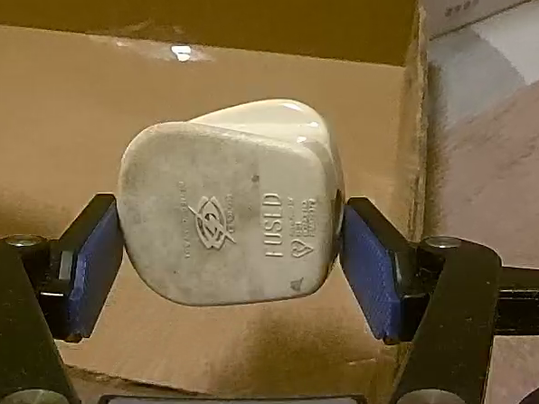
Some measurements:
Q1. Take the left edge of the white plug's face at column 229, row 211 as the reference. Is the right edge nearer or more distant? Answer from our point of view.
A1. nearer

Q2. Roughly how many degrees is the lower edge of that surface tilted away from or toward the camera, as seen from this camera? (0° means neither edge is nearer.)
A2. 17° away

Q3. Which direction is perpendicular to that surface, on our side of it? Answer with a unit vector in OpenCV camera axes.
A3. x=-0.15, y=0.27, z=-0.95

